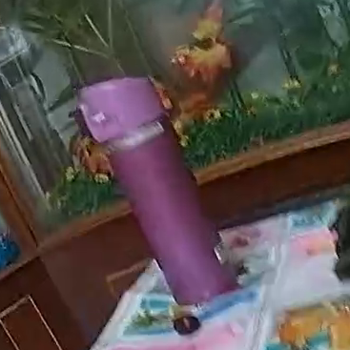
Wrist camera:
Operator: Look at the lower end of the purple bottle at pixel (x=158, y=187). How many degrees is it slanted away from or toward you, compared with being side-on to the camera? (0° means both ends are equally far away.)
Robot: Away from me by 9 degrees
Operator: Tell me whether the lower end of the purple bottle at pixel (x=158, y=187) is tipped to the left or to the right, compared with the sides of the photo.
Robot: To the right
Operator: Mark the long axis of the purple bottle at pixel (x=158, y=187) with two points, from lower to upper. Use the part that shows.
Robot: (x=208, y=300) and (x=110, y=75)
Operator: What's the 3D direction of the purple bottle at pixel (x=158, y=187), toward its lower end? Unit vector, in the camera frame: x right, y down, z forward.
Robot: [0.39, 0.91, 0.14]
